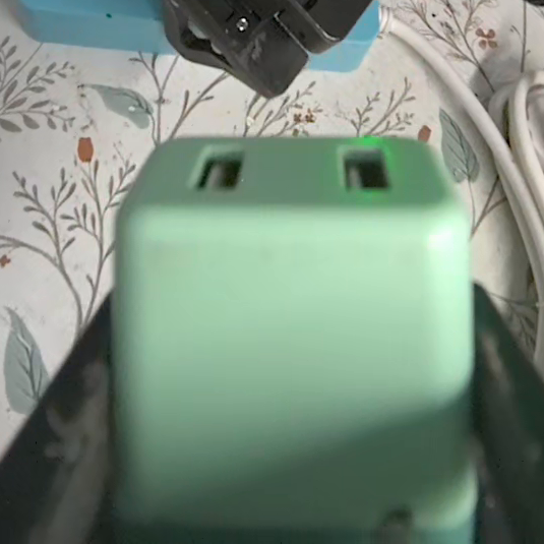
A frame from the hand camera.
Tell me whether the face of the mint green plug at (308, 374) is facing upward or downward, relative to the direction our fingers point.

up

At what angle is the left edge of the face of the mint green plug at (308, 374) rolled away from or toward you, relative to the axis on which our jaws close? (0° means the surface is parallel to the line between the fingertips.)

toward by 2 degrees

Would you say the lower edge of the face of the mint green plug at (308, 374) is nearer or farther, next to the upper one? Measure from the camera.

farther

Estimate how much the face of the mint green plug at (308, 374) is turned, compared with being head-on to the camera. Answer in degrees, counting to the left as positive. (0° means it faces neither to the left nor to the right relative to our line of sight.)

-3

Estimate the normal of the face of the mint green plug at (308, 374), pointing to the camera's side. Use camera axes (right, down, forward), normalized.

[0.00, 0.39, -0.92]

